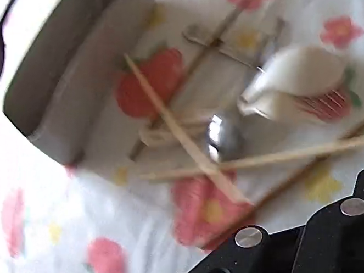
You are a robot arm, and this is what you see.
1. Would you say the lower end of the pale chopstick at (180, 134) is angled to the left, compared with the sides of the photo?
no
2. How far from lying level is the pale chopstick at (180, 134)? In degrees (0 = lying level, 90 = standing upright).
0°
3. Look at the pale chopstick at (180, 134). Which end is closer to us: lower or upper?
the lower end
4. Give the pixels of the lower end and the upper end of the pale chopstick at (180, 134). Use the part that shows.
(244, 206) and (126, 54)
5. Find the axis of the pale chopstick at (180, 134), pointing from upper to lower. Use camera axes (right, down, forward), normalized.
[0.51, 0.60, -0.61]
